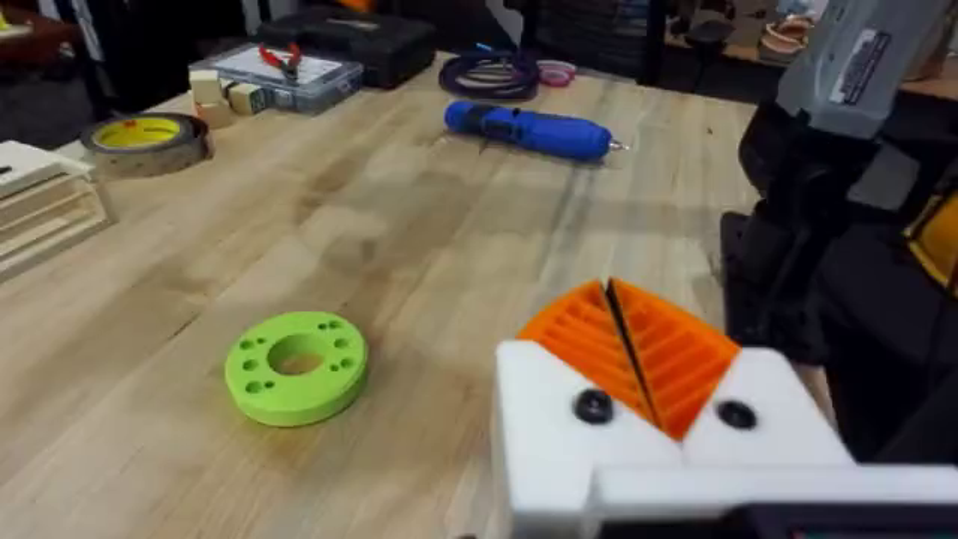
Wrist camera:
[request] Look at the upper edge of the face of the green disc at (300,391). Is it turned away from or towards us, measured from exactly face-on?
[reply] away
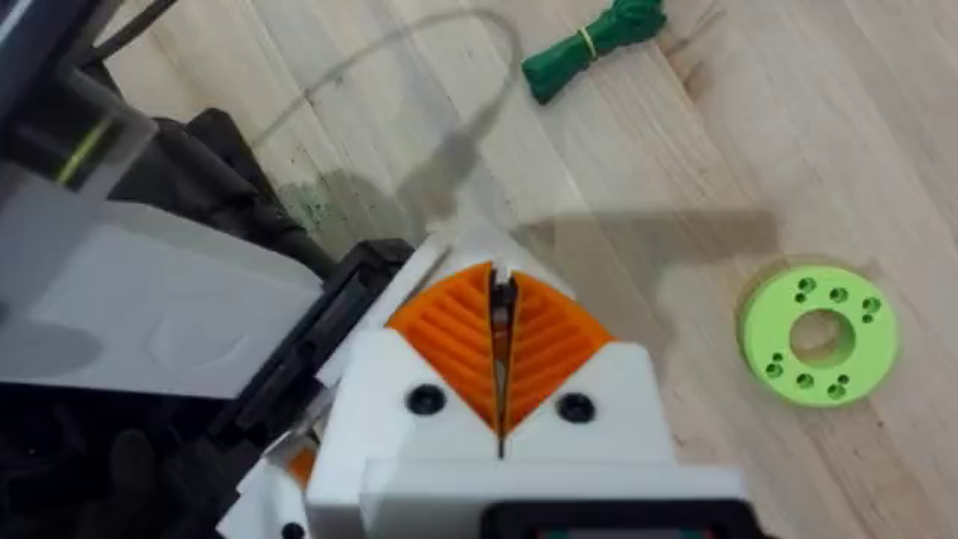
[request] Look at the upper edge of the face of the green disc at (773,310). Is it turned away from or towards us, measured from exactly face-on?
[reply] towards
